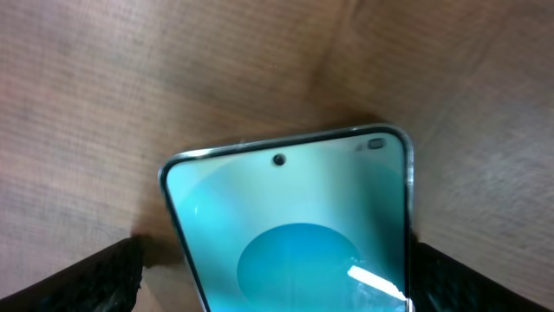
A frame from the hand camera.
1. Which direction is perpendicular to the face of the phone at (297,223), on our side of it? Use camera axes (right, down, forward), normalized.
[-0.02, 0.27, -0.96]
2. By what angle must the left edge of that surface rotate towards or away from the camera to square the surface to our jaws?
Turn it towards the camera by 1°.
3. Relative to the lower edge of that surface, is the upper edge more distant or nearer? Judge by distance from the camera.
Nearer.
